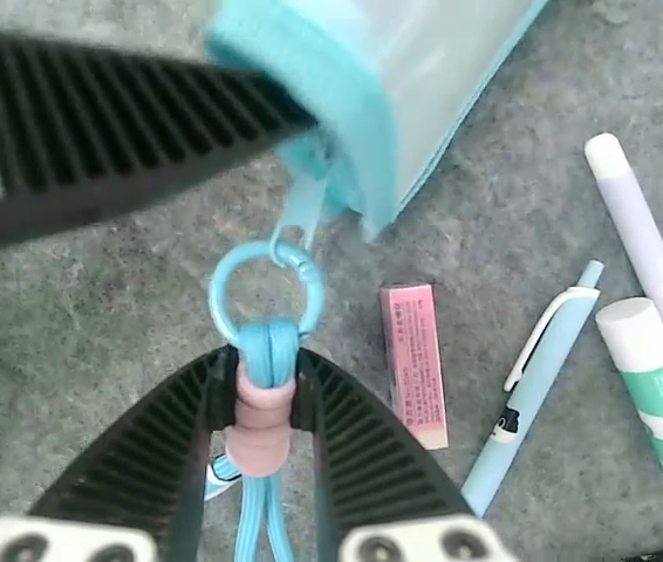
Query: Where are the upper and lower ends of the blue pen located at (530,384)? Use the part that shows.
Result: (593,259) and (469,509)
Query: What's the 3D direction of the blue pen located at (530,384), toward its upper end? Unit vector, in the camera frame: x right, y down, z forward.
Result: (0.44, -0.90, 0.04)
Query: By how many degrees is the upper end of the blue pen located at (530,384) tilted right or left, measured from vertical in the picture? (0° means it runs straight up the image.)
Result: right by 26°
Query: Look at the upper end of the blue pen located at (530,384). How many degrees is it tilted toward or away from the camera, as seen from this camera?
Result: away by 1°
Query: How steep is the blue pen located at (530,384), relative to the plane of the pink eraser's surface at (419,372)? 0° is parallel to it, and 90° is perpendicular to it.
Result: 1°
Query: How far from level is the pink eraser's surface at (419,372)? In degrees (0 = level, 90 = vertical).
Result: 4°
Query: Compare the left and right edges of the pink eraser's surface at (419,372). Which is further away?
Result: right
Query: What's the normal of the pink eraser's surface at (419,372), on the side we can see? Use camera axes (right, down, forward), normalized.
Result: (0.11, 0.01, -0.99)
